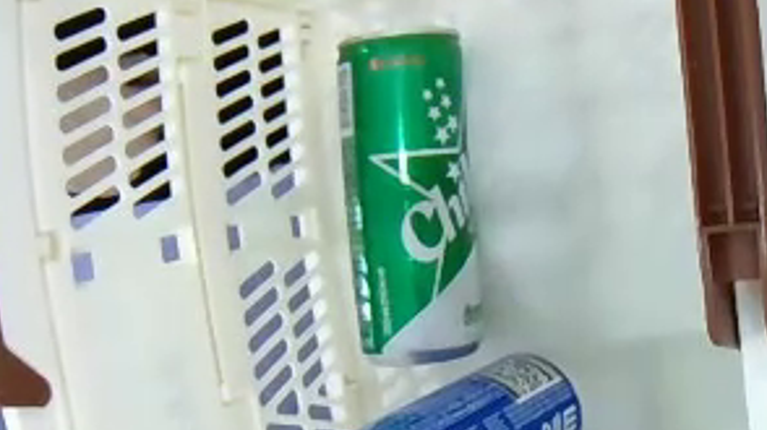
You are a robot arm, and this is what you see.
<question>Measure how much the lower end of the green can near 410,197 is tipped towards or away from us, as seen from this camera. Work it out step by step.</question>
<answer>Ends: lower 427,362; upper 401,33
Axis, upper to lower (right, down, forward): [0.10, 0.99, -0.01]
Result: 1° towards</answer>
